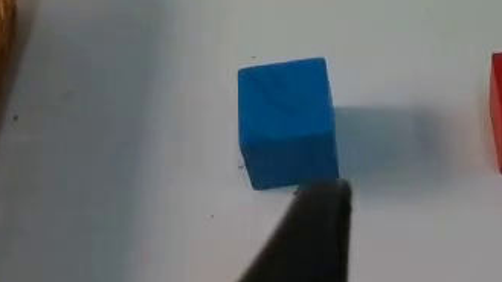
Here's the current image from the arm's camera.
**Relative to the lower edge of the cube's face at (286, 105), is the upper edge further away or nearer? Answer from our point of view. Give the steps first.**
Normal (right, down, forward): x=-0.16, y=-0.52, z=-0.84
Result: further away

